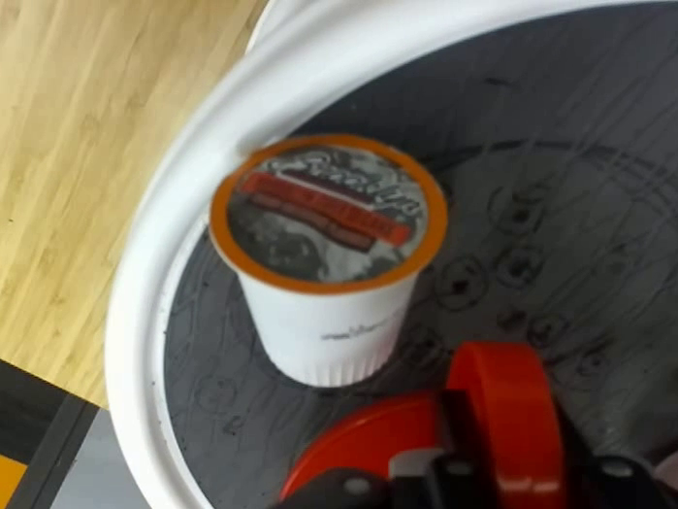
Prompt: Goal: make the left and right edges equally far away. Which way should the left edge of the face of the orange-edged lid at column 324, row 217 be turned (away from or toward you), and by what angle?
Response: Turn it 4° toward me

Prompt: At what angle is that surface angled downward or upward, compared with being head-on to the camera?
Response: 46° up

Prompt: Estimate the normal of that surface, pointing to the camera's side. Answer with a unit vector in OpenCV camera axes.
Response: [-0.03, -0.68, -0.73]

